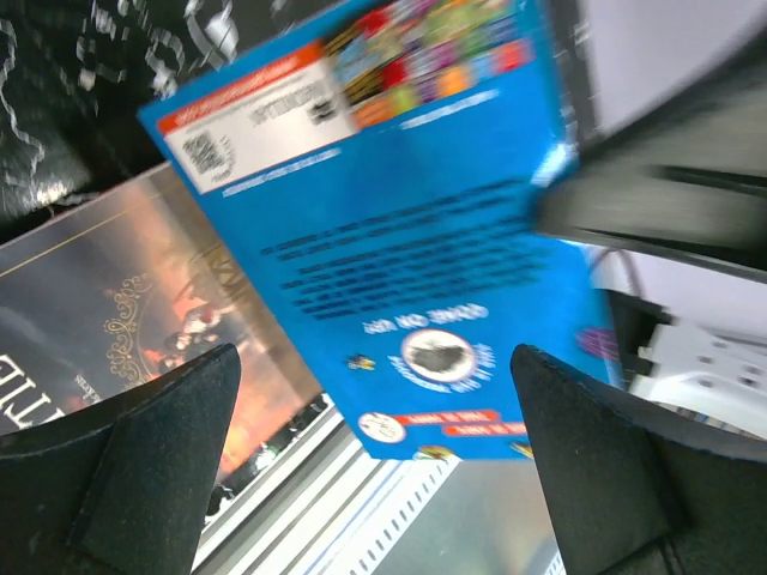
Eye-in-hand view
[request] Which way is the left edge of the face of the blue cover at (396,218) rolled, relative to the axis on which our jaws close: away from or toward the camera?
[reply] Away.
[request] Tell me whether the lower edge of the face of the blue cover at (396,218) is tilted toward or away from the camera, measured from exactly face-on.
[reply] Away.
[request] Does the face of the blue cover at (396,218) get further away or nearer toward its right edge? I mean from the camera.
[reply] Nearer.
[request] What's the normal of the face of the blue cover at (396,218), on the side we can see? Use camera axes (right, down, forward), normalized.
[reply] (-0.20, 0.60, -0.77)
